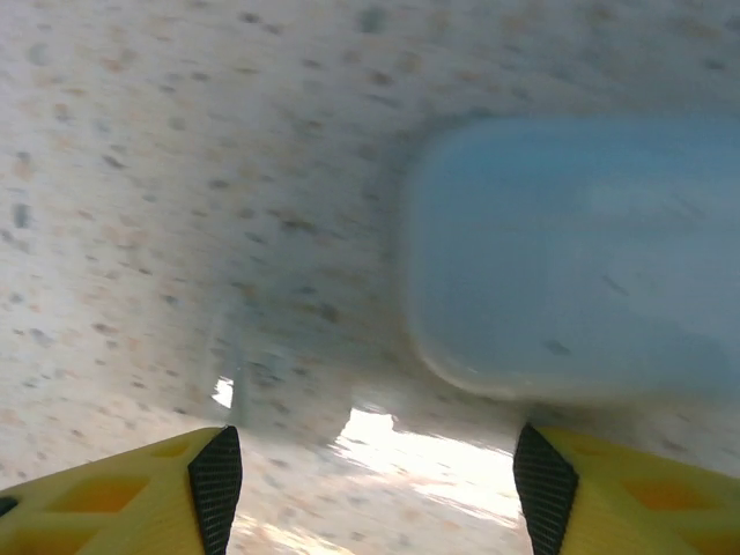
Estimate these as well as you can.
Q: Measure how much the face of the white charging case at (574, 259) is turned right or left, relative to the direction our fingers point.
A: left by 9 deg
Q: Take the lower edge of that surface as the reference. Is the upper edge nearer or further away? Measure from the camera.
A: nearer
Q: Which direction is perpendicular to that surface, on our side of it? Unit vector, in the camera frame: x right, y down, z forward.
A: [-0.16, 0.23, -0.96]
